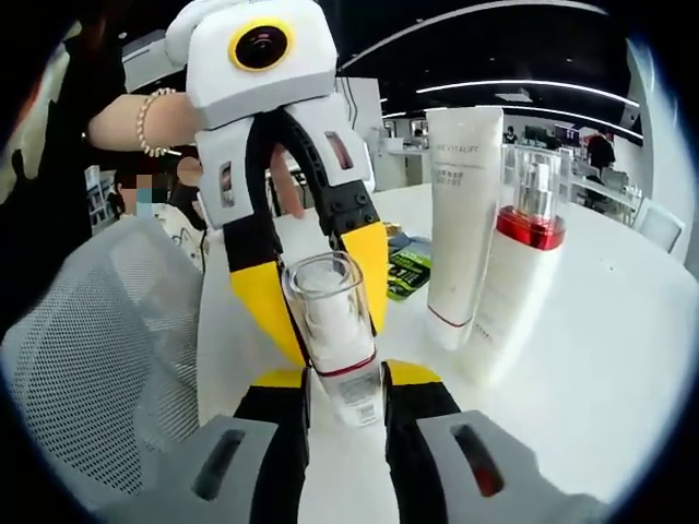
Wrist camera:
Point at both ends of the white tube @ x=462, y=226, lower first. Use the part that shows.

x=441, y=347 and x=461, y=104

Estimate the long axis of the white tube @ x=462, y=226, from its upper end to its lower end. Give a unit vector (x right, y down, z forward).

(0.06, 0.91, 0.41)

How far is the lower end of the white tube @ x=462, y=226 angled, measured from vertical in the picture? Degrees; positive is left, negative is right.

5

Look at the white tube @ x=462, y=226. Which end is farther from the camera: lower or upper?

lower

